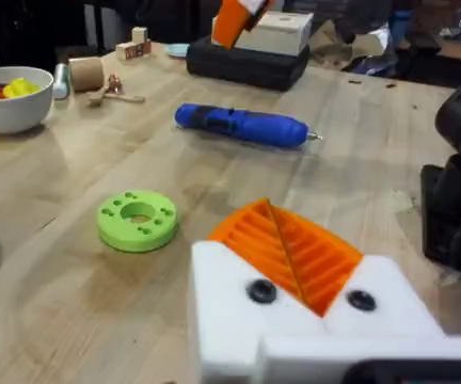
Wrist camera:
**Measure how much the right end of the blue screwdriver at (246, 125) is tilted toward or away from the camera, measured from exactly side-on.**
Toward by 12°.

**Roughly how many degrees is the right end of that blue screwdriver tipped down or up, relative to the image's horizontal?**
Down by 11°.

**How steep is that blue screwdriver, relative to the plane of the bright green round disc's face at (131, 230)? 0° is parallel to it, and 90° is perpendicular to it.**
1°.

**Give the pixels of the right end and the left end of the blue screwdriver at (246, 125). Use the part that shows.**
(321, 140) and (175, 112)

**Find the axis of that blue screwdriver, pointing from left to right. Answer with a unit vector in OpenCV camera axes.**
x=0.95, y=0.24, z=-0.20

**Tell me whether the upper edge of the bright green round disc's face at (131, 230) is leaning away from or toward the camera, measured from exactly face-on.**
Away.

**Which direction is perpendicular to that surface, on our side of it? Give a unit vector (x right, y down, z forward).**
x=0.10, y=-0.81, z=-0.58

